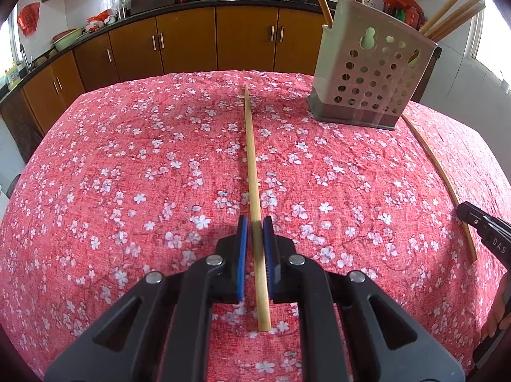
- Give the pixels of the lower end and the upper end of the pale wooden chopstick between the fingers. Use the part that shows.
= <264, 331> and <246, 86>
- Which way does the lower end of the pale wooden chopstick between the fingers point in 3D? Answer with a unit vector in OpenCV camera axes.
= x=0.07, y=0.83, z=-0.55
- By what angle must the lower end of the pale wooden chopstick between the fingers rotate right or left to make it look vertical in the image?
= Turn it 4 degrees left.
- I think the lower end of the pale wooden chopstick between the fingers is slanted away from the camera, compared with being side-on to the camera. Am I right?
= No.
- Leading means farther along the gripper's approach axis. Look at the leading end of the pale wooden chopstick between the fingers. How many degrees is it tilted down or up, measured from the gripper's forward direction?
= 36 degrees up.
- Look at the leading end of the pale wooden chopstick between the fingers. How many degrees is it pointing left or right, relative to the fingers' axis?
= 4 degrees left.
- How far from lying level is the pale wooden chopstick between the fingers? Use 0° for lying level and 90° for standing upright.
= 0 degrees.
